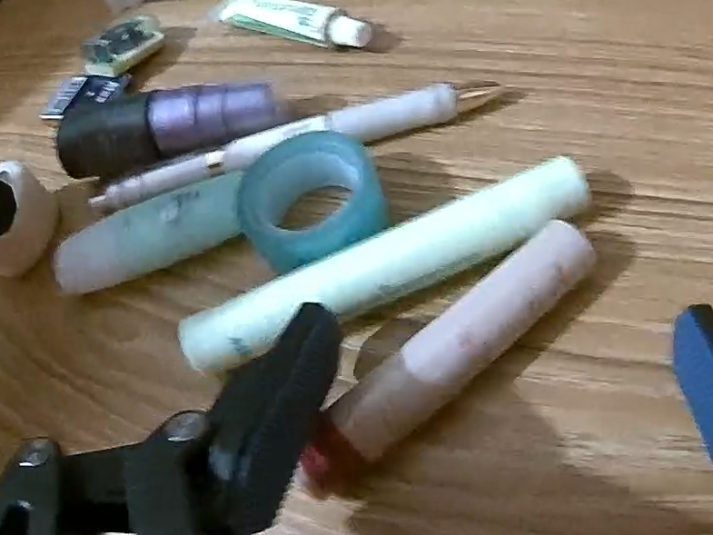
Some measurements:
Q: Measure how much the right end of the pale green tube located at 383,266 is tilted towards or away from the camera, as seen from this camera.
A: 2 degrees towards the camera.
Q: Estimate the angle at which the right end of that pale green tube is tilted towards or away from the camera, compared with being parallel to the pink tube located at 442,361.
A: 11 degrees towards the camera.
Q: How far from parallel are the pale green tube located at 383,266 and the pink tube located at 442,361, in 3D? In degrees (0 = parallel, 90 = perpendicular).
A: 20 degrees.
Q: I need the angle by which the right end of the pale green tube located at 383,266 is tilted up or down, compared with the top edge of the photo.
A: 22 degrees up.
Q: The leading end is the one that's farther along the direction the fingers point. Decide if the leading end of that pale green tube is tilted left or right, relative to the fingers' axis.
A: Right.
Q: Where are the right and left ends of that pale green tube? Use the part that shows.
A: 588,182 and 179,344
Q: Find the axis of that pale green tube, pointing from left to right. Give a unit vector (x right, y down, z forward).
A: x=0.93, y=-0.37, z=-0.08
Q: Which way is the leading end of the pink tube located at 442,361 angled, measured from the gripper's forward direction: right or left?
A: Right.
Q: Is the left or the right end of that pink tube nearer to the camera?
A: The left end.
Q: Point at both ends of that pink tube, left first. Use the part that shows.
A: 299,480 and 582,234
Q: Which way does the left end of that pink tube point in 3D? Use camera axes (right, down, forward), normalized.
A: x=-0.78, y=0.61, z=-0.13
